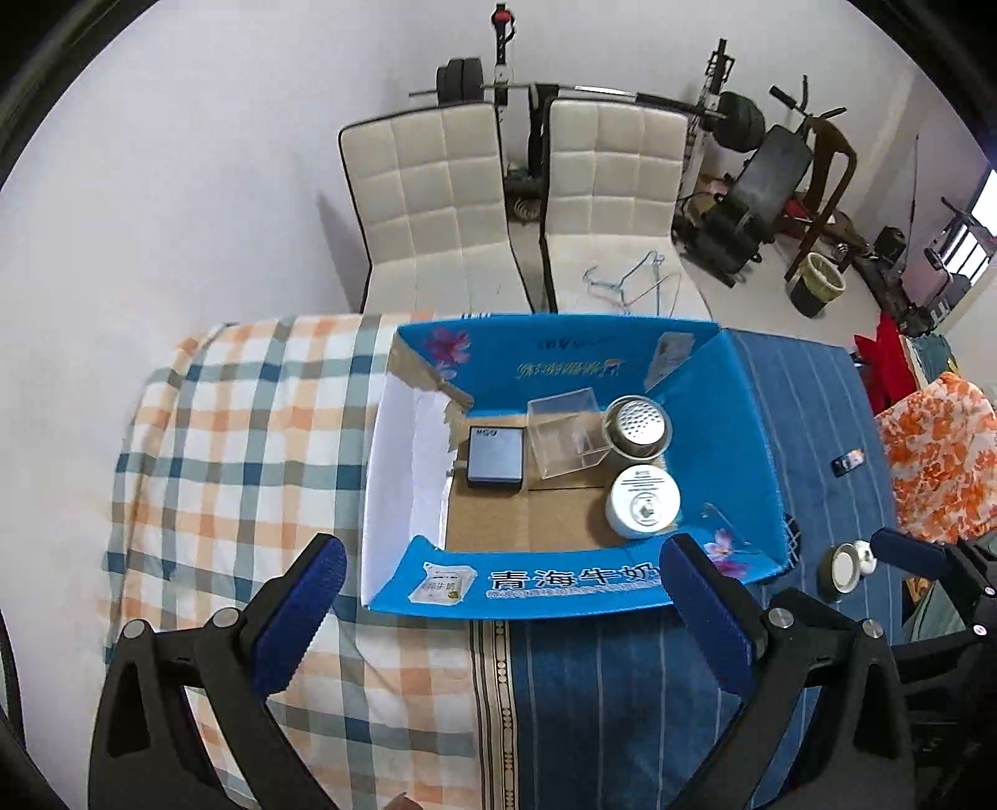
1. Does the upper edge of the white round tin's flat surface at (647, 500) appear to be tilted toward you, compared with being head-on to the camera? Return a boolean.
false
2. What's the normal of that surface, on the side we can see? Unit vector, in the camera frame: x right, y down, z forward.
x=-0.10, y=-0.48, z=-0.87
